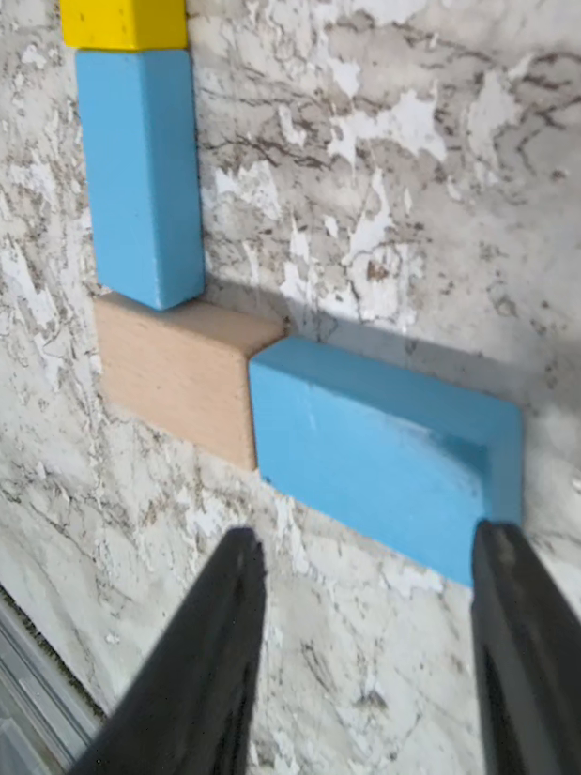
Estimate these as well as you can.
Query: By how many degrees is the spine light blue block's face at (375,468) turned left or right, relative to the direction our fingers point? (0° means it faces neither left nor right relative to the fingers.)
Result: 37° left
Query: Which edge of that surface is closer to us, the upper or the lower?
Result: upper
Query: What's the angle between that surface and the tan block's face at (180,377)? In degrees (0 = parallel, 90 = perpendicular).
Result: 3°
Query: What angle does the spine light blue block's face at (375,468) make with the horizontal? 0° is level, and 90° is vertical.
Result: 3°
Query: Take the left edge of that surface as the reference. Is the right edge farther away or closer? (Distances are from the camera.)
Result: closer
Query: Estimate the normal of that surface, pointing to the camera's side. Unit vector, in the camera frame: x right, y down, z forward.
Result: x=-0.67, y=0.36, z=-0.65
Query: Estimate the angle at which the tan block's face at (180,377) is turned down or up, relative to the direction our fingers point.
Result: 10° up
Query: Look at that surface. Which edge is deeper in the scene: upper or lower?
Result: lower
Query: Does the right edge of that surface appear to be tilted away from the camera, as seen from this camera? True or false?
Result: false
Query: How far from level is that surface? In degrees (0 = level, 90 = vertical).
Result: 1°
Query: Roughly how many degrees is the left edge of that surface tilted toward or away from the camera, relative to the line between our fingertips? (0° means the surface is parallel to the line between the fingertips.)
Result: 36° away
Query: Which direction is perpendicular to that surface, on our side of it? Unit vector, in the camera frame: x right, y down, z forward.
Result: x=-0.67, y=0.40, z=-0.63
